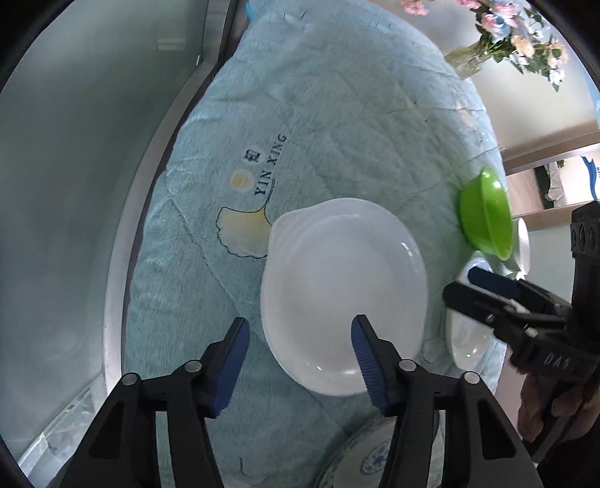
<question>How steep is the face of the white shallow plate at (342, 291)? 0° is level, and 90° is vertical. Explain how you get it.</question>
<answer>Normal (right, down, forward): x=0.35, y=-0.10, z=-0.93
Up: x=0.34, y=-0.12, z=-0.93
Result: 1 degree.</answer>
